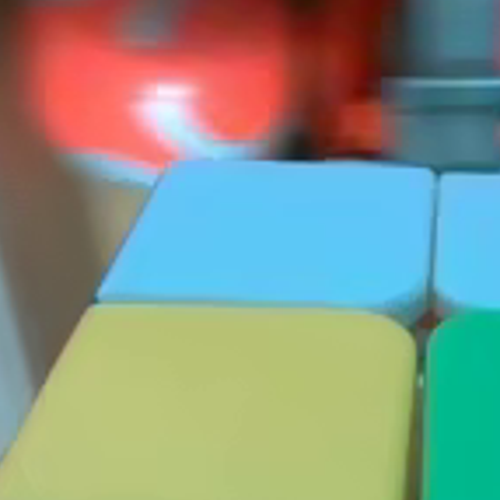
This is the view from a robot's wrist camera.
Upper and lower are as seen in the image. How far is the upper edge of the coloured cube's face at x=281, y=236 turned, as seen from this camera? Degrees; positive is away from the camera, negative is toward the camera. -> 60
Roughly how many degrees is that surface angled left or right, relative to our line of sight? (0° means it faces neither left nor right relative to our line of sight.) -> left by 4°
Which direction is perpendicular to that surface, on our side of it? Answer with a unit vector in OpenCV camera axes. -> x=-0.05, y=-0.86, z=-0.51
